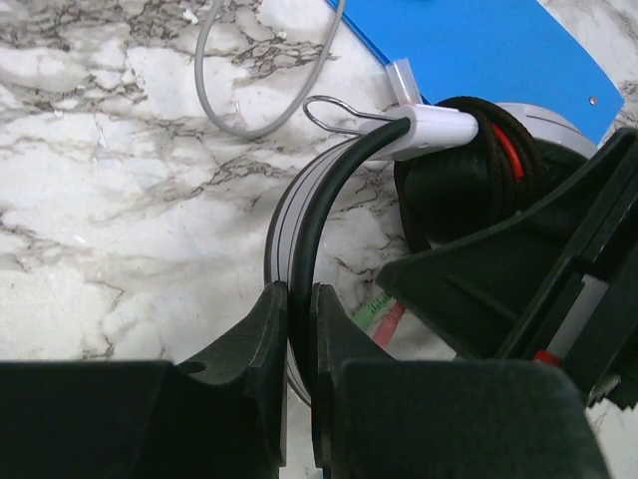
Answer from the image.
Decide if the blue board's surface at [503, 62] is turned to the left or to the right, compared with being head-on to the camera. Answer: right
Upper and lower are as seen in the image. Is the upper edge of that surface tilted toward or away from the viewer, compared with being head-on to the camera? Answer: away
